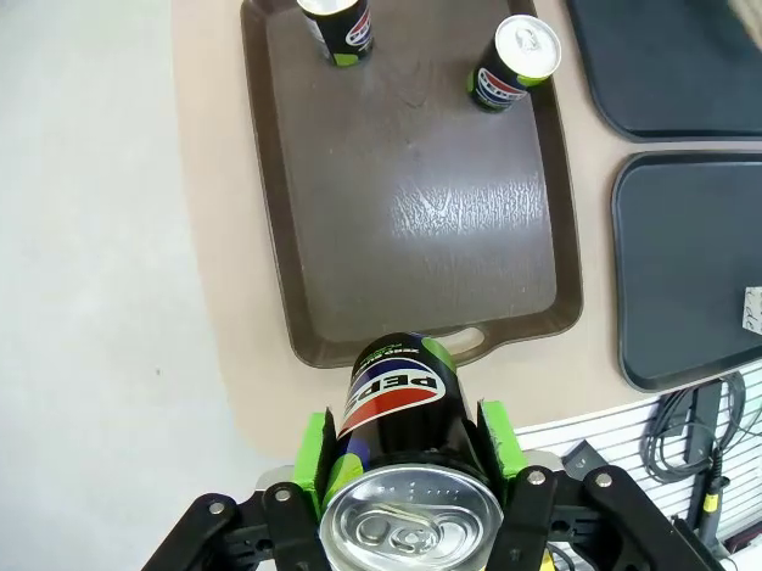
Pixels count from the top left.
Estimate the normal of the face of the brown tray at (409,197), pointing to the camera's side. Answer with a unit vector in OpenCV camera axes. [-0.03, 0.17, -0.99]
